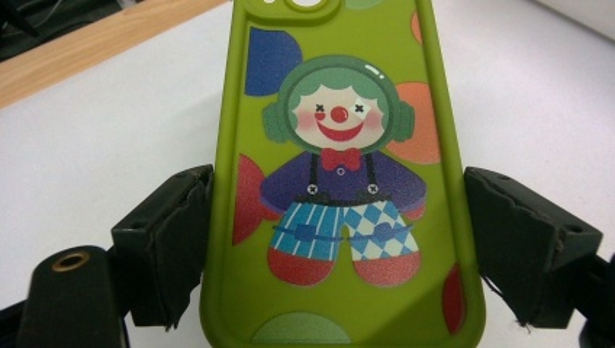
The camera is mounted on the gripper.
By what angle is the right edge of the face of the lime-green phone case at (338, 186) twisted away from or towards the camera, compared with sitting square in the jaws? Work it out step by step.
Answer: Normal (right, down, forward): (0.01, -0.33, -0.94)
Line between the fingertips: (1.00, 0.00, 0.00)
Result: 0 degrees.
